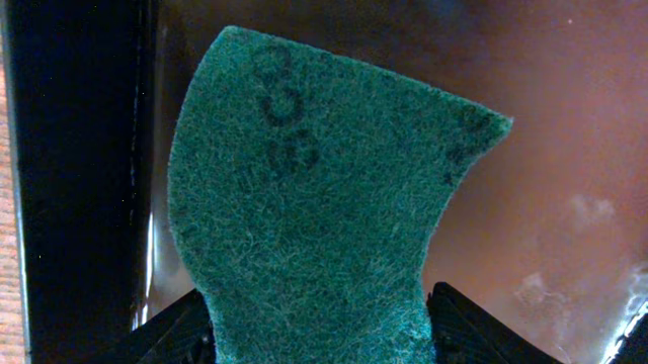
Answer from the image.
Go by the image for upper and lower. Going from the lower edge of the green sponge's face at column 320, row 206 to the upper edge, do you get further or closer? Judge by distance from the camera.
closer
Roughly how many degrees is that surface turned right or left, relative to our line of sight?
right by 1 degree
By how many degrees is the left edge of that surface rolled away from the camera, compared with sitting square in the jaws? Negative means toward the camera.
-2
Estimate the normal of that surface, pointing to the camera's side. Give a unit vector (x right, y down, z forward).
(0.02, 0.19, -0.98)
